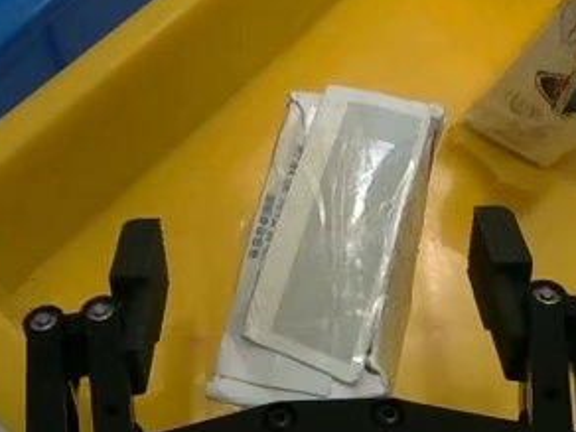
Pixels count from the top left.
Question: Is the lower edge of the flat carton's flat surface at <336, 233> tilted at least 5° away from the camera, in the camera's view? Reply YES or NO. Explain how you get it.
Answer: Normal (right, down, forward): x=0.02, y=-0.30, z=-0.95
Result: NO

